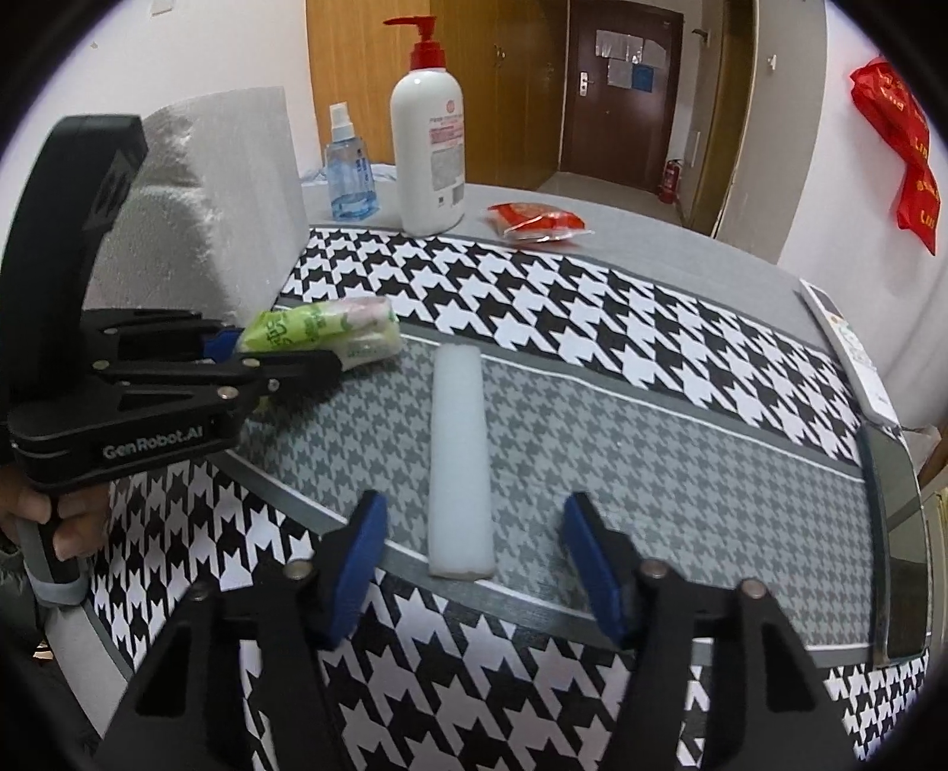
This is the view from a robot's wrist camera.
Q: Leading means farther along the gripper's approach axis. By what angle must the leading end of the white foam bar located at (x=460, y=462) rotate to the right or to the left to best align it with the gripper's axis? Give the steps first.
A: Ends: upper (x=459, y=344); lower (x=463, y=579)
Axis, lower to upper (right, down, forward): x=-0.04, y=-0.73, z=0.68
Fingers: x=0.00, y=-0.21, z=0.98
Result: Turn it right by 3 degrees.
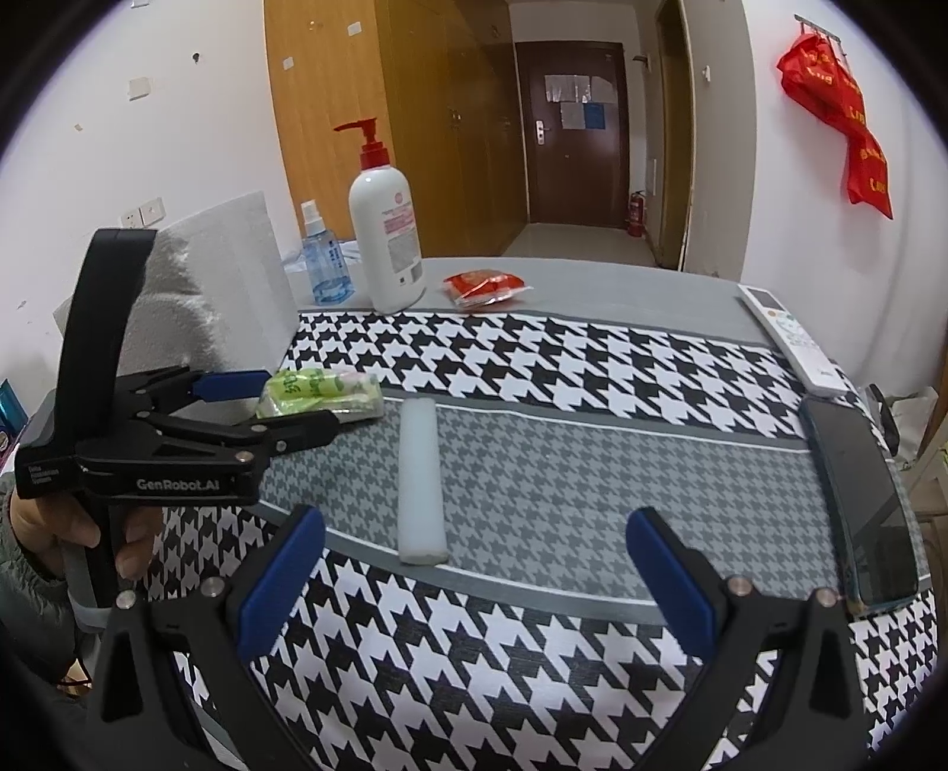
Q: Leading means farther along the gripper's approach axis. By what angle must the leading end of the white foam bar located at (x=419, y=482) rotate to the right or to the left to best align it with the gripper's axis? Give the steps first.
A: Ends: upper (x=420, y=398); lower (x=421, y=565)
Axis, lower to upper (right, down, forward): x=-0.10, y=-0.59, z=0.80
Fingers: x=0.00, y=-0.21, z=0.98
Result: Turn it right by 7 degrees.
